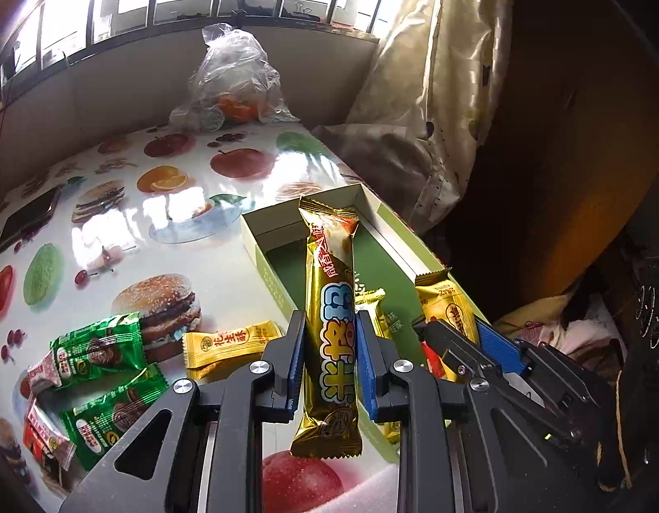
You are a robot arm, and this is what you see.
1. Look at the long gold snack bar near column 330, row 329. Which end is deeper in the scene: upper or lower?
Upper
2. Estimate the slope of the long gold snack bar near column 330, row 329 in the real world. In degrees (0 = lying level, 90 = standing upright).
11°
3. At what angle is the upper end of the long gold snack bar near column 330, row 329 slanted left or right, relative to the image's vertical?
1° right
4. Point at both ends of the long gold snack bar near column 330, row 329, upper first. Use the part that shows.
column 331, row 198 and column 328, row 458
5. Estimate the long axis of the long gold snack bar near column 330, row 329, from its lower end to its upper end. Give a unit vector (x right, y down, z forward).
(0.01, -0.89, 0.46)
